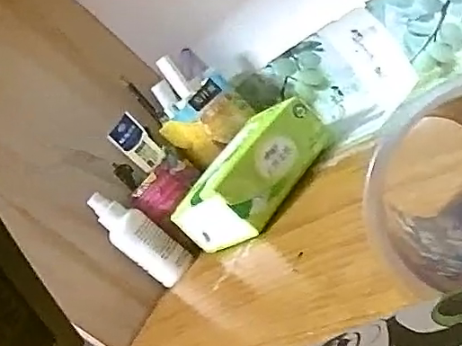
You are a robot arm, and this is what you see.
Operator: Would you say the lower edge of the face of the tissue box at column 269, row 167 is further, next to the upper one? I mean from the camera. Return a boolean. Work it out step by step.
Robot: Normal (right, down, forward): x=0.46, y=-0.26, z=-0.85
Result: False
